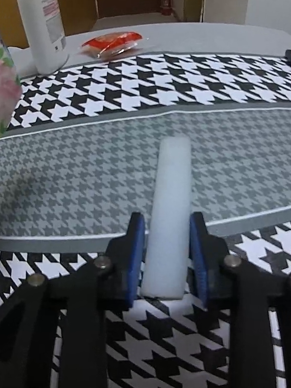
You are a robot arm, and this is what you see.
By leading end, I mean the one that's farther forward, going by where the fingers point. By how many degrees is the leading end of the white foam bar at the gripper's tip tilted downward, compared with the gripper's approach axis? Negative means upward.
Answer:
-36
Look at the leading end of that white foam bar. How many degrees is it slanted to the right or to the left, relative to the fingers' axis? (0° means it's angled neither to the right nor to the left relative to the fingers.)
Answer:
7° right
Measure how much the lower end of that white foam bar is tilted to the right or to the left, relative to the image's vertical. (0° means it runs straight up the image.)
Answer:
6° left
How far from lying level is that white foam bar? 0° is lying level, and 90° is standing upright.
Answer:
0°
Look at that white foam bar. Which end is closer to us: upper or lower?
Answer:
Lower
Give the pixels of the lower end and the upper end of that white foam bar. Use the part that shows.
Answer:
(x=161, y=299) and (x=178, y=136)
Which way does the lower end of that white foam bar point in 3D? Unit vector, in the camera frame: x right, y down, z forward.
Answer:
[-0.15, 0.85, -0.50]
